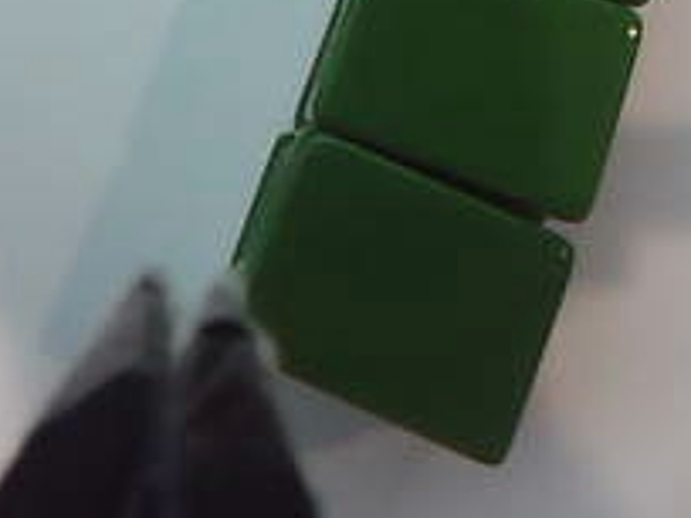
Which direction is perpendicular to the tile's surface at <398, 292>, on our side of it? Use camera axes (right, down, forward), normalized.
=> x=0.06, y=0.06, z=-1.00
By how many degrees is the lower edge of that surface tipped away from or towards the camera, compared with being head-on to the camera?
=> 4° away
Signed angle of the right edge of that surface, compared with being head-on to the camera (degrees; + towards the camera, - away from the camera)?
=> -5
